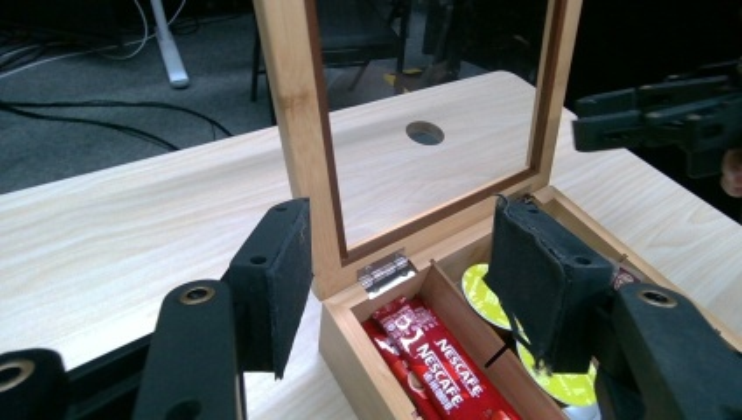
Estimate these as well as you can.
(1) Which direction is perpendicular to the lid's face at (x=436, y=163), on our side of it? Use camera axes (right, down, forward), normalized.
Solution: (0.55, 0.27, -0.79)
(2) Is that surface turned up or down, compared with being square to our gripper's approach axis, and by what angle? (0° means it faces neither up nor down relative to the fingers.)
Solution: down by 1 degree
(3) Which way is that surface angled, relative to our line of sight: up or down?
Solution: down
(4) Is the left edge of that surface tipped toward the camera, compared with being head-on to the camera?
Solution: yes
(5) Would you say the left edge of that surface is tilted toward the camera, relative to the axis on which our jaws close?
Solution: yes
